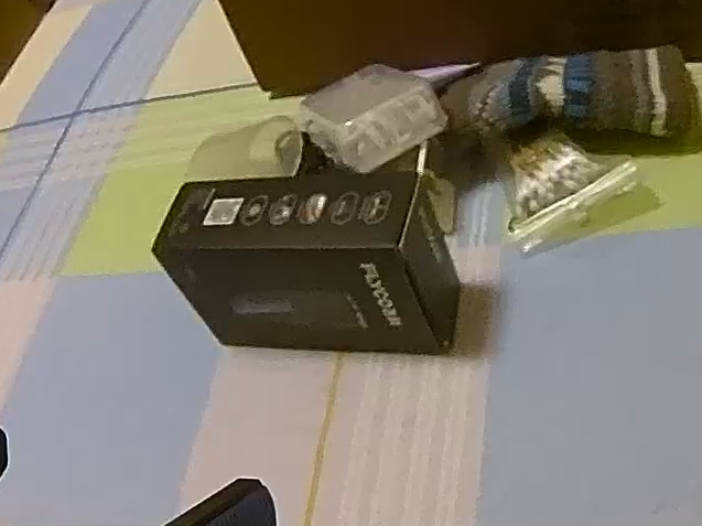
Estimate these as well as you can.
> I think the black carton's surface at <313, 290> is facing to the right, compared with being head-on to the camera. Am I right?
nope
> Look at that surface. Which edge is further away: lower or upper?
lower
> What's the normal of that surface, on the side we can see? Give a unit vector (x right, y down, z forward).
[-0.28, 0.75, -0.60]
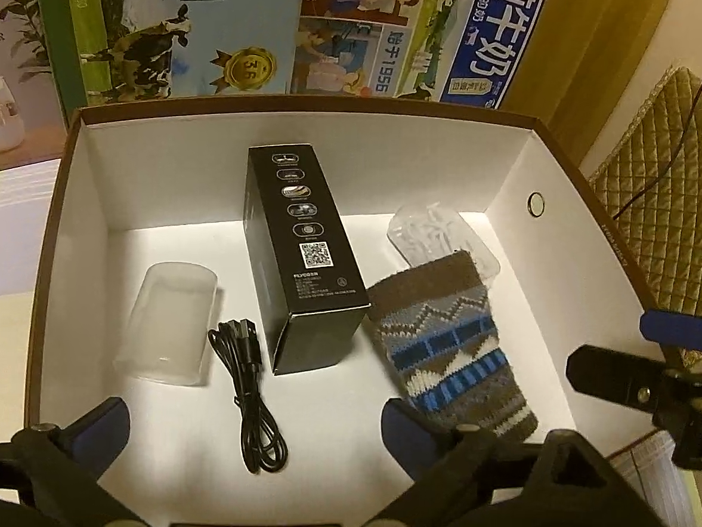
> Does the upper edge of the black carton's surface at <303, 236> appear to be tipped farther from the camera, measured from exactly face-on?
yep
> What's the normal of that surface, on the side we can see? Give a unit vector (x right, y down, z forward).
[0.26, -0.58, -0.77]
